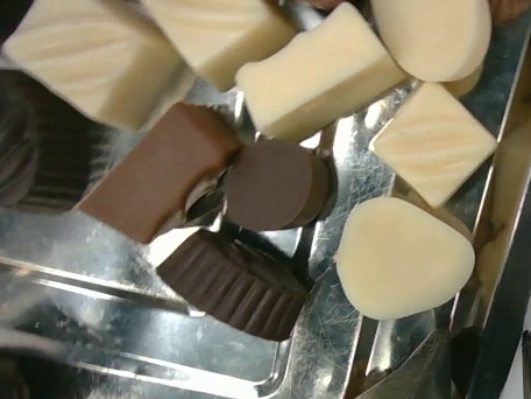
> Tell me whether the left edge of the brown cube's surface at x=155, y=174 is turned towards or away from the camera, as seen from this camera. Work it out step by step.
Normal (right, down, forward): [-0.41, -0.01, -0.91]
Result: Away from the camera
